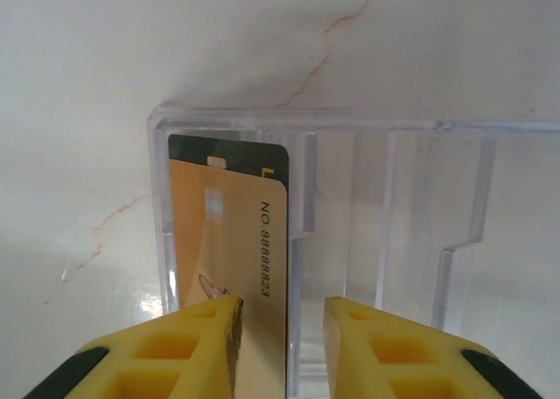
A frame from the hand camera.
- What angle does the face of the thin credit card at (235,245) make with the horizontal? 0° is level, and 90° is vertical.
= 33 degrees
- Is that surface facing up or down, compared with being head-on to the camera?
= Down
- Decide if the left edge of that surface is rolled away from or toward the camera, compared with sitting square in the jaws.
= Away from the camera
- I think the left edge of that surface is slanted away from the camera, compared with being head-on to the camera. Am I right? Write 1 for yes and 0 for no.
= 1
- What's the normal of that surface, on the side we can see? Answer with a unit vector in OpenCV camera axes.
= [-0.54, 0.21, -0.81]
